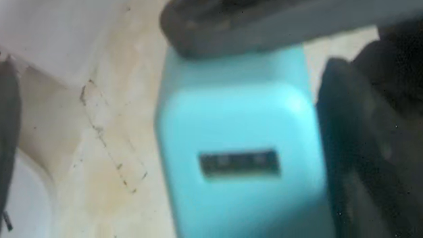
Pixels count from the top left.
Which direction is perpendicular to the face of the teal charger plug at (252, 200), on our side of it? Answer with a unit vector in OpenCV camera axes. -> [-0.05, 0.63, -0.77]
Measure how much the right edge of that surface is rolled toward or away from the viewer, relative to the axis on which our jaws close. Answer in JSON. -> {"direction": "toward", "degrees": 8}
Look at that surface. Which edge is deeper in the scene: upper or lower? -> Lower
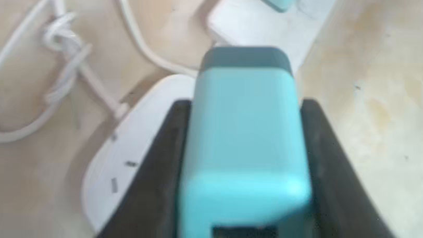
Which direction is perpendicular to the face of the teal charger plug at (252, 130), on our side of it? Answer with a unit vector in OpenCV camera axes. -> [-0.03, -0.70, -0.71]
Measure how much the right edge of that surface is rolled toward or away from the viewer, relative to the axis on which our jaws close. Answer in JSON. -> {"direction": "away", "degrees": 1}
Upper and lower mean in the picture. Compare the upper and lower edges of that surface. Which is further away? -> Upper
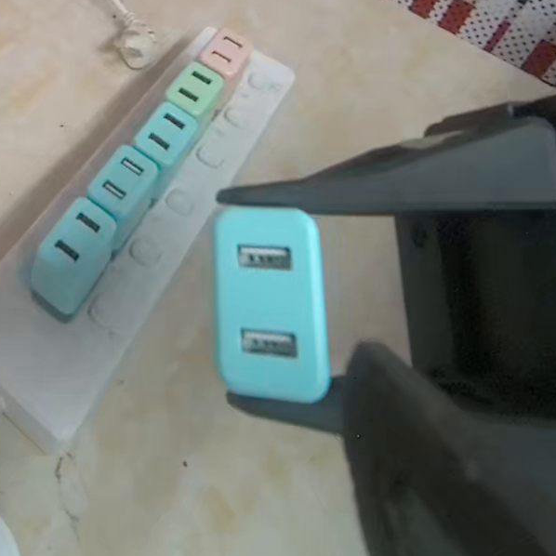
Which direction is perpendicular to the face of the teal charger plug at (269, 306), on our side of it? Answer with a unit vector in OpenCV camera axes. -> [-0.04, 0.01, -1.00]
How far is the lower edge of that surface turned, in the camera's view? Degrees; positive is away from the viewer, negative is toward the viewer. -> 2
